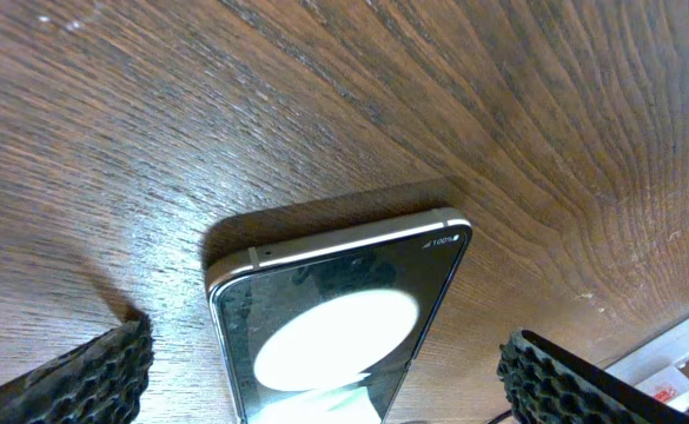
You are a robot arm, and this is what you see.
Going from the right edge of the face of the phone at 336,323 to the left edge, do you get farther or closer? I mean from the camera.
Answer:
Closer.
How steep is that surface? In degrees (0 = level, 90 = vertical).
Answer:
1°.
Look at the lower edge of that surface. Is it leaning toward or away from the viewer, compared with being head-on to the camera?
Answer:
Away.
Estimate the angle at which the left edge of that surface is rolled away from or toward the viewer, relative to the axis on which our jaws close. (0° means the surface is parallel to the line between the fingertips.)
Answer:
22° toward.
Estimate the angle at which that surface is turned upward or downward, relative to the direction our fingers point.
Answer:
18° down.
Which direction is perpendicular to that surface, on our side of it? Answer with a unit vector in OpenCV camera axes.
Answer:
[0.38, 0.65, -0.66]
